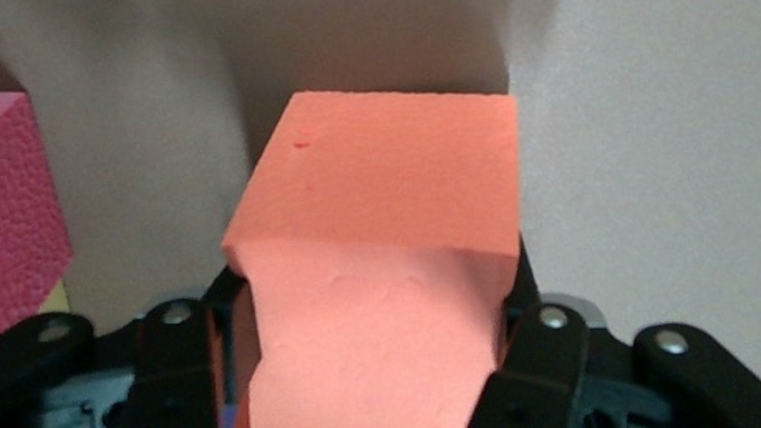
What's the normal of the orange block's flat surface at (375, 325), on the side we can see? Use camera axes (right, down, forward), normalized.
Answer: [-0.13, 0.58, -0.80]
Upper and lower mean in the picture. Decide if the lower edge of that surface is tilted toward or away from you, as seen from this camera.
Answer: away
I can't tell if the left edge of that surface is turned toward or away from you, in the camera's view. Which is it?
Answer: away
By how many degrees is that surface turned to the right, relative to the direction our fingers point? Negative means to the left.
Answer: -5
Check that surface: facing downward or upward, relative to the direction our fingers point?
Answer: down
